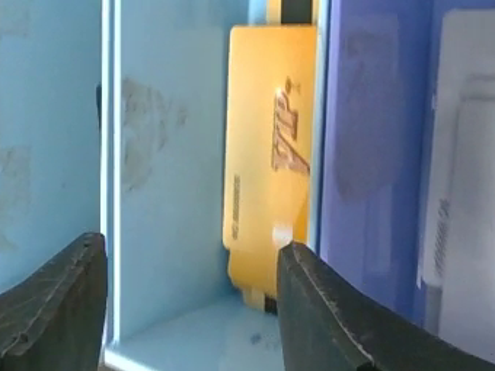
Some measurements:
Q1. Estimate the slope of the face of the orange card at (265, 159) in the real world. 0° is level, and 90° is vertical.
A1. 2 degrees.

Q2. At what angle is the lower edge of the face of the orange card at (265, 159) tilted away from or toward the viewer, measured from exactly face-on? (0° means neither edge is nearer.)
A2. 8 degrees away from the viewer.

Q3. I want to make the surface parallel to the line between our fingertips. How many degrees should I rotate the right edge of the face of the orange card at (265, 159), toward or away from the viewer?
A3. Turn it 38 degrees away from the viewer.

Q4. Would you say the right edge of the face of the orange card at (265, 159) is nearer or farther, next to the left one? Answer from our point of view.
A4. Nearer.

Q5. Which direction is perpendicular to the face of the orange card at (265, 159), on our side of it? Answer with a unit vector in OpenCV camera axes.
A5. (-0.56, 0.14, -0.82)

